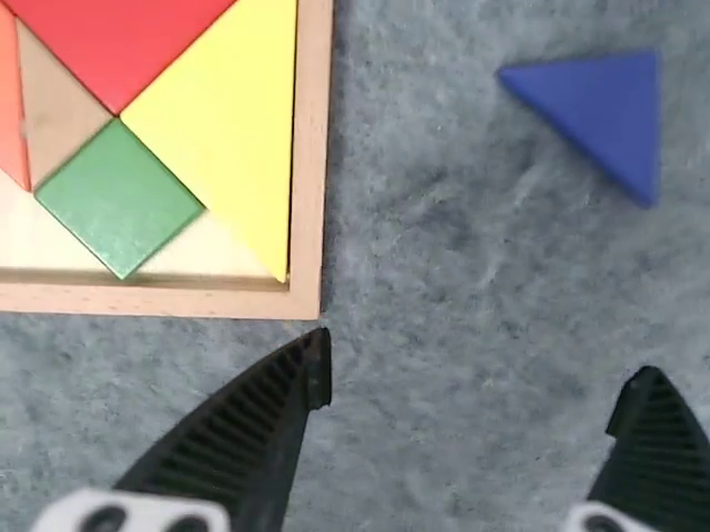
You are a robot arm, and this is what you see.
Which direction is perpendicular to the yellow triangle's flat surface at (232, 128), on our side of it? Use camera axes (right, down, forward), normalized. x=0.05, y=0.28, z=-0.96
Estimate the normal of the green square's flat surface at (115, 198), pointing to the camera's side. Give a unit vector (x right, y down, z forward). x=0.01, y=0.28, z=-0.96
